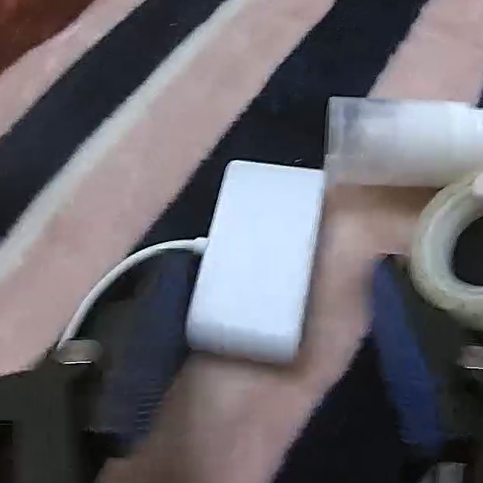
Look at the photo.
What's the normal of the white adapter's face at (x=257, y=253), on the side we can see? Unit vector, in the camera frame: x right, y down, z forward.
(-0.18, -0.40, -0.90)
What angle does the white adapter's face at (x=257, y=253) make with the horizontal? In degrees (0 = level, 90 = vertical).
3 deg.
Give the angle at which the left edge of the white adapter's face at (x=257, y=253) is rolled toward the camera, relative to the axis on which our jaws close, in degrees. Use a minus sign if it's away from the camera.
-7
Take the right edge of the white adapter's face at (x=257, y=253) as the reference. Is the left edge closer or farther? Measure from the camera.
Farther.
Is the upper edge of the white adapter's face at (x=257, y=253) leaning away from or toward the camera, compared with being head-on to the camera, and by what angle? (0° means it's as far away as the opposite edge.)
22 deg away from the camera.
